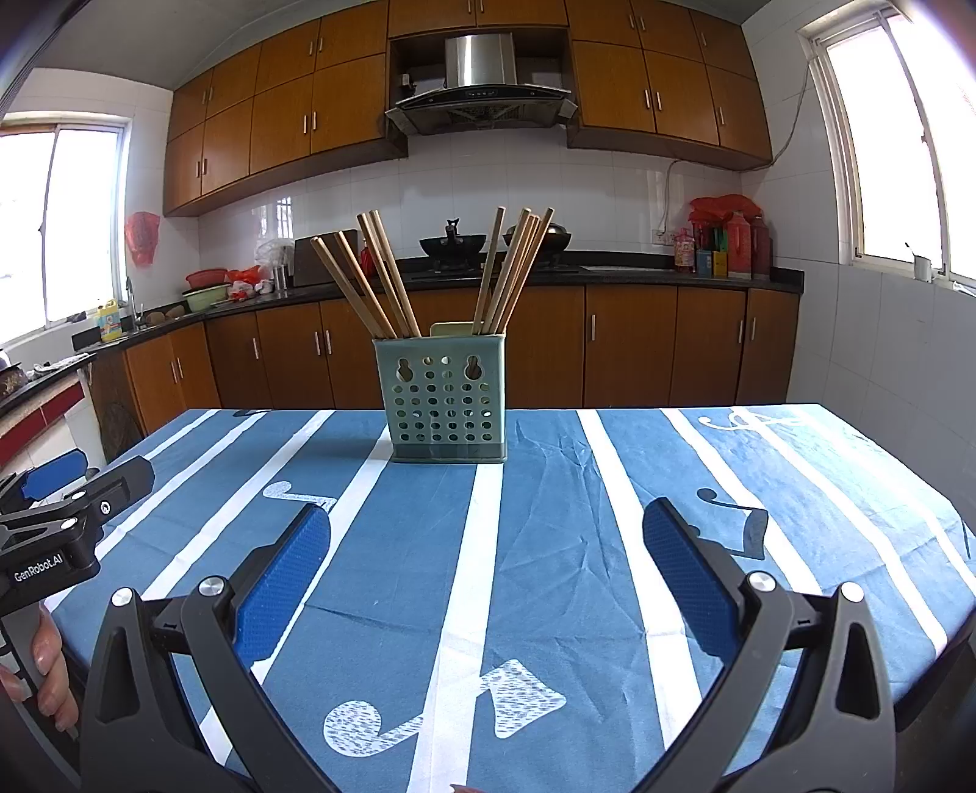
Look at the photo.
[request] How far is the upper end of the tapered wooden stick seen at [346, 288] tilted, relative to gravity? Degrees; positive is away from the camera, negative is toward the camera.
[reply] -16
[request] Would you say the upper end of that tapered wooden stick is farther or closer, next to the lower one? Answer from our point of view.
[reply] closer
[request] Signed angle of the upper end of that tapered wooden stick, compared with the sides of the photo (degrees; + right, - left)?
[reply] -34
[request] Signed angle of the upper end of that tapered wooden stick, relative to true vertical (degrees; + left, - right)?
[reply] 28
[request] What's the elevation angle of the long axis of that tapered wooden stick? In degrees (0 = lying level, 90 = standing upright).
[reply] 59°
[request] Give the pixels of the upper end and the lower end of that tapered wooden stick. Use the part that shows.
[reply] [313, 237] and [381, 338]
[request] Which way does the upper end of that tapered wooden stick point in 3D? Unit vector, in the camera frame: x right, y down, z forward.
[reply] x=-0.37, y=-0.65, z=-0.66
